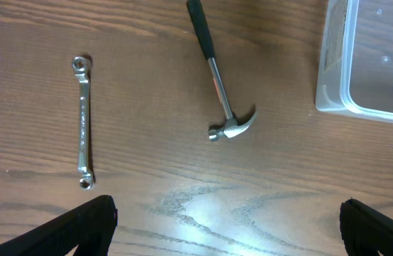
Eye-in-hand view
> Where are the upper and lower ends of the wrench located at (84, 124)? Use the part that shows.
(84, 57) and (84, 189)
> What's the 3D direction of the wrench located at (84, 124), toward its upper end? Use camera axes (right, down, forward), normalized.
[-0.03, -1.00, 0.07]
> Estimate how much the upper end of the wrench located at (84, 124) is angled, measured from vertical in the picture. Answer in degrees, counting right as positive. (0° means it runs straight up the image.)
0
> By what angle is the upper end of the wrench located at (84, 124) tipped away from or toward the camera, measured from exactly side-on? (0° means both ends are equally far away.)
5 deg away.
